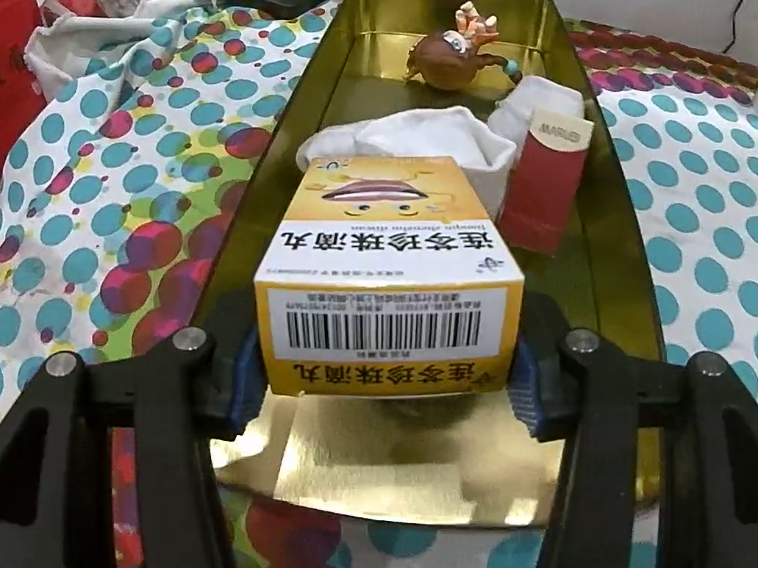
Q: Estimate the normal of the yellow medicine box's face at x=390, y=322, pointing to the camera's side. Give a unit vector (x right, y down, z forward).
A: (0.01, 0.39, -0.92)
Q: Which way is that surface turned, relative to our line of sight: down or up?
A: Down.
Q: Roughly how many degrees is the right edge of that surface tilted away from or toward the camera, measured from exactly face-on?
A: Away by 2 degrees.
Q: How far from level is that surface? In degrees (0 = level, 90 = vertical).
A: 54 degrees.
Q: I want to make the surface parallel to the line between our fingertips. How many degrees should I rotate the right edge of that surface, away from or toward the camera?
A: 0 degrees.
